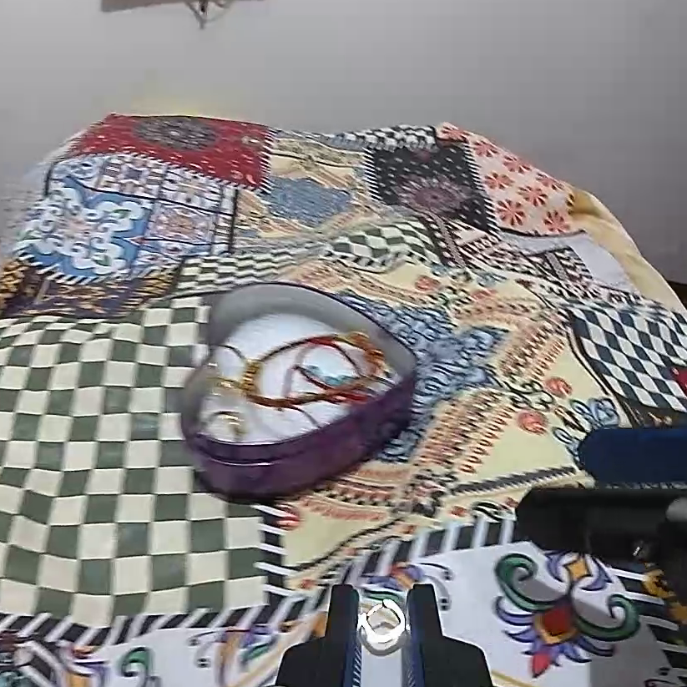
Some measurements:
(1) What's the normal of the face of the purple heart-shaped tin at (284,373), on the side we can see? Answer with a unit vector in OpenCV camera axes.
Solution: (-0.05, -0.78, -0.63)
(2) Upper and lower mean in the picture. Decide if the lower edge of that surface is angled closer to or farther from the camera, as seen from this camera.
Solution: Closer to the camera
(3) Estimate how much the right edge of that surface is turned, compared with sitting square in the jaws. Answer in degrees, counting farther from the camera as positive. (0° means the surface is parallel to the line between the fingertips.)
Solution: 0
